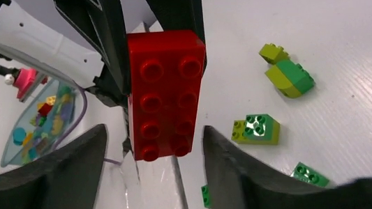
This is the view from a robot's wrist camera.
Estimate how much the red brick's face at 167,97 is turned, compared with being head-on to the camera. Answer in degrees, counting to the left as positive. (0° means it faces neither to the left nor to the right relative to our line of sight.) -10
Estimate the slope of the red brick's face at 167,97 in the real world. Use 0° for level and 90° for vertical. 79 degrees.
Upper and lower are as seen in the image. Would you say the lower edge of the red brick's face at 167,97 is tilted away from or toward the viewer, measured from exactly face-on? Away.
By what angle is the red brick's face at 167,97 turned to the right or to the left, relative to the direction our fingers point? Right by 9 degrees.
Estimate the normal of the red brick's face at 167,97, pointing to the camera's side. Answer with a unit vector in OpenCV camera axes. [0.20, 0.54, -0.81]
